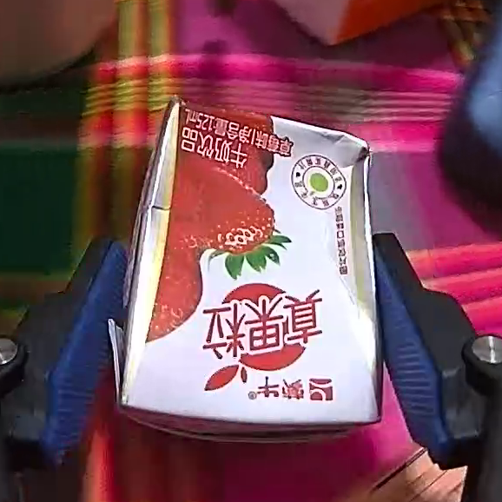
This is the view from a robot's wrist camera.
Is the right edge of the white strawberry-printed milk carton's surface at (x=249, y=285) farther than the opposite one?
Yes.
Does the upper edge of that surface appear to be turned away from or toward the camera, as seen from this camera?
Away from the camera.
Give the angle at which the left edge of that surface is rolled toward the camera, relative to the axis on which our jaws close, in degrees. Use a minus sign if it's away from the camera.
13
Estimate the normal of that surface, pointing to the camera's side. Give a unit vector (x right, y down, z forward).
(0.25, -0.34, -0.91)
